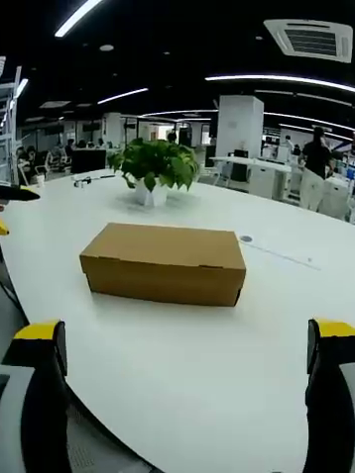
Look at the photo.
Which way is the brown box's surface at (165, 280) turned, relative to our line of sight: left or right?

Left

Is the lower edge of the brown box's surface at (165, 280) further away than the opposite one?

Yes

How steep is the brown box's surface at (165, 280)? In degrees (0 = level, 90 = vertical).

87 degrees

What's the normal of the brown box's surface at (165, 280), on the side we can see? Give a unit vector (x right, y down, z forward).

x=-0.10, y=0.49, z=-0.87

